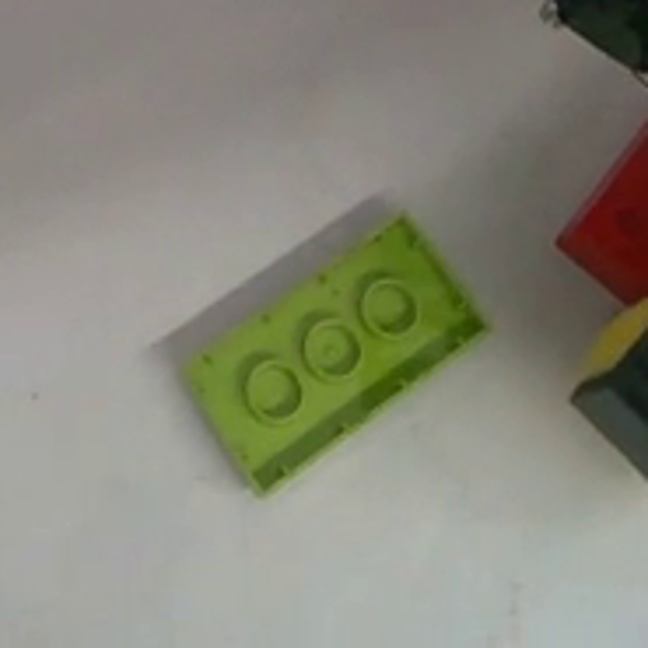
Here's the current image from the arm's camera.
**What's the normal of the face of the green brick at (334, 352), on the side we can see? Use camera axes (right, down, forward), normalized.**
x=0.17, y=-0.08, z=-0.98

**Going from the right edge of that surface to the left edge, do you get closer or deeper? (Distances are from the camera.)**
closer

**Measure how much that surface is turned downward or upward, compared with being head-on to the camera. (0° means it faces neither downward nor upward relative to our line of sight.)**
4 degrees upward

